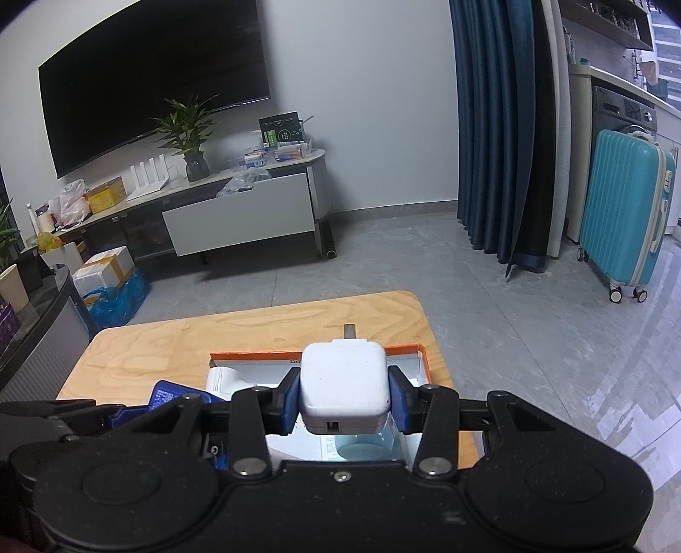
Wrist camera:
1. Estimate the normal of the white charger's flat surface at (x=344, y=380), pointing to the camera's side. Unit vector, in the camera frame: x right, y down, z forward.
[-0.08, -0.79, -0.61]
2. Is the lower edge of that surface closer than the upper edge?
yes
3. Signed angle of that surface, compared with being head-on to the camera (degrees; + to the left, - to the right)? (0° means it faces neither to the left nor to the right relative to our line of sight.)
5
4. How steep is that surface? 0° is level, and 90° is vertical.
7 degrees
